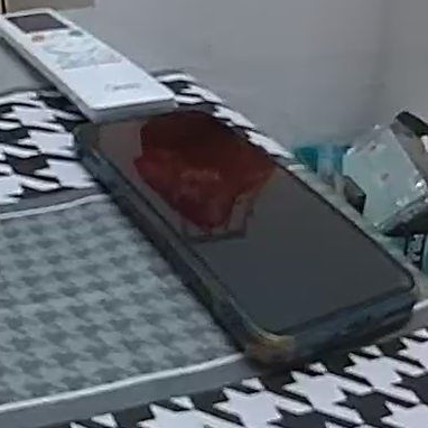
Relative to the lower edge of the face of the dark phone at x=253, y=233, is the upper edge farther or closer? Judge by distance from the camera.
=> Farther
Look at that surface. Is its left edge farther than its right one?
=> No
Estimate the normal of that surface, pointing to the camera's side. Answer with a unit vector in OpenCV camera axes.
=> (0.10, -0.85, -0.52)
